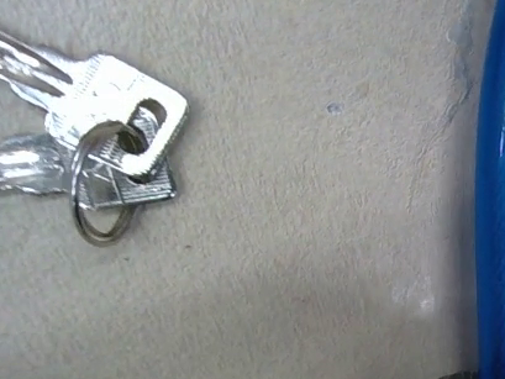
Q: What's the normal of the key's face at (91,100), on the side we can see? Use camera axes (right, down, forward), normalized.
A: [0.04, 0.05, -1.00]
